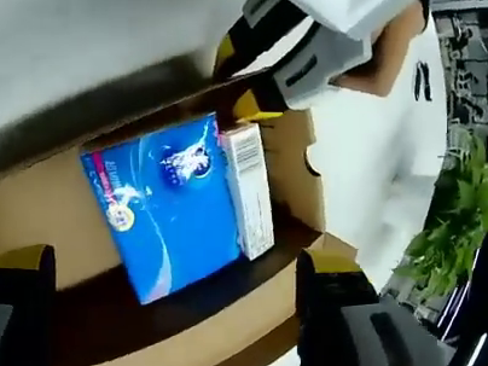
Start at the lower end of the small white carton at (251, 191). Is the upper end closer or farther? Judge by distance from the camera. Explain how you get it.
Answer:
Ends: upper (240, 124); lower (258, 259)
Axis, lower to upper (right, down, forward): [-0.15, -0.90, -0.40]
Result: closer
